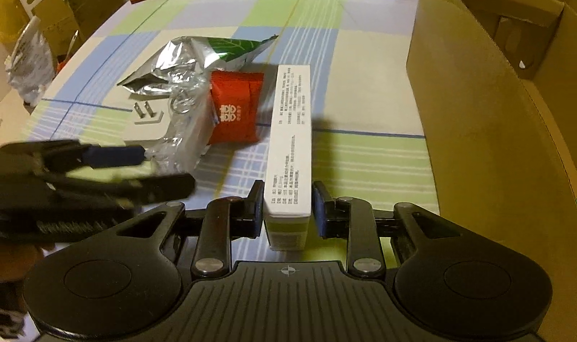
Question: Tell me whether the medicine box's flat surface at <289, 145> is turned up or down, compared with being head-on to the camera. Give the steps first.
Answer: Normal (right, down, forward): [-0.03, -0.52, -0.86]
Result: up

